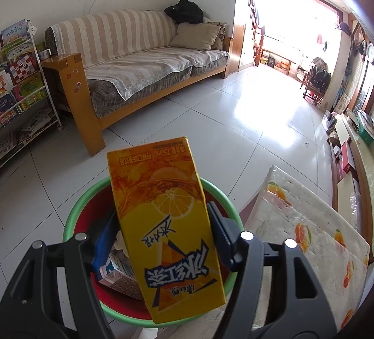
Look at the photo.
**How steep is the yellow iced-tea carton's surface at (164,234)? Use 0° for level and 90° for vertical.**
21 deg

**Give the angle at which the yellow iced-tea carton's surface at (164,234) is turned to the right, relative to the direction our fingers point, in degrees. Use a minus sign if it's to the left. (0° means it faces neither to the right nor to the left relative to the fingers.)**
1

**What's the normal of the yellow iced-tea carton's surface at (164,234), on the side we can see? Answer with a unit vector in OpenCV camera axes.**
(0.15, -0.28, -0.95)

